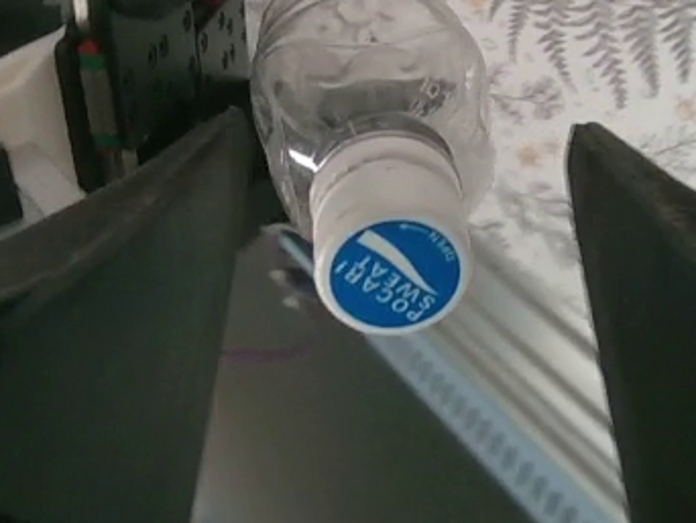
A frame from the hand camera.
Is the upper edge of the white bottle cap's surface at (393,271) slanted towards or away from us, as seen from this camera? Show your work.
Normal (right, down, forward): (-0.01, 0.58, -0.81)
Result: towards
